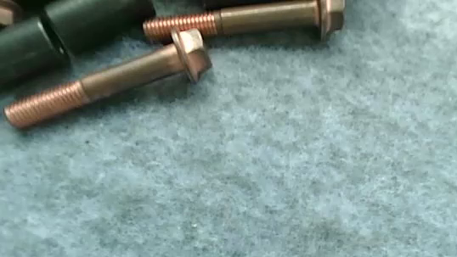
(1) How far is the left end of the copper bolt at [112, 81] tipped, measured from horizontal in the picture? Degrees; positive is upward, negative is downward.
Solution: -21
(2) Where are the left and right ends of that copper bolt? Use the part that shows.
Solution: [8, 120] and [205, 46]
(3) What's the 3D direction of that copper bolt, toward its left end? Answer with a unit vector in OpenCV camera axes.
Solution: (-0.93, 0.36, 0.06)
